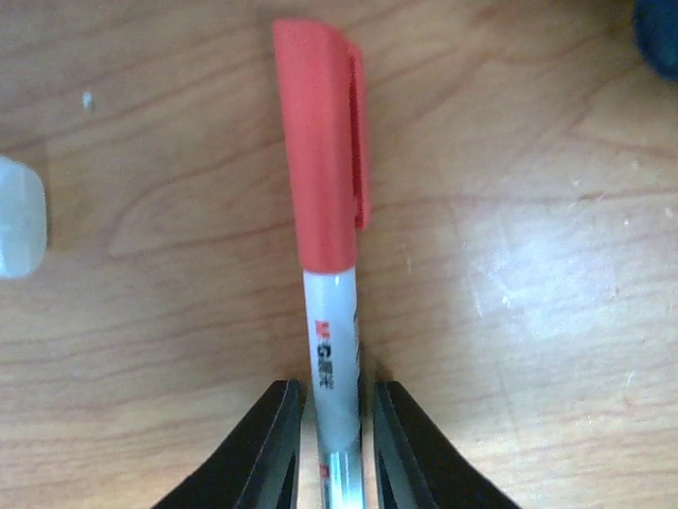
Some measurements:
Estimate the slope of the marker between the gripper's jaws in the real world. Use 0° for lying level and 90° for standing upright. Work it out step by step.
Ends: lower (337, 508); upper (323, 17)
Axis, upper to lower (right, down, forward): (0.02, 0.95, 0.30)
Up: (-0.01, 0.31, -0.95)
Result: 1°.

